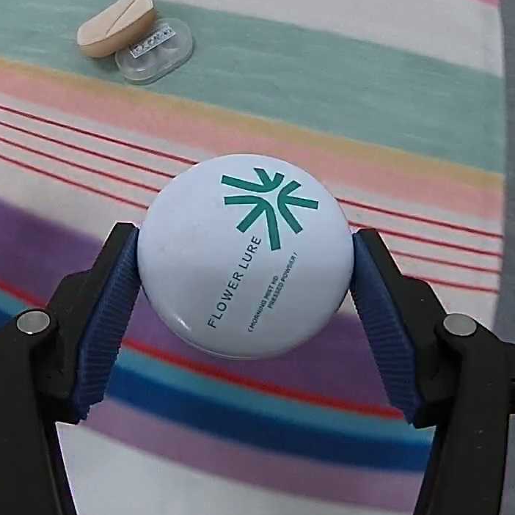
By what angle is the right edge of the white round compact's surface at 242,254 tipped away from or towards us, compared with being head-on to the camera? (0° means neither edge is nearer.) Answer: 2 degrees away from us
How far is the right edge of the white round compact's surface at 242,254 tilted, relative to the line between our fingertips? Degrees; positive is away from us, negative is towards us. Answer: 2
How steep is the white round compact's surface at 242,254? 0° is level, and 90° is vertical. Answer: 5 degrees
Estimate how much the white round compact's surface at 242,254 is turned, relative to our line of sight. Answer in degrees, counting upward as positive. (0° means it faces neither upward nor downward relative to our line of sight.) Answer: 16
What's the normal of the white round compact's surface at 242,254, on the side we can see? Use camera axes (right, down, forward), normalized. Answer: [0.06, -0.28, -0.96]
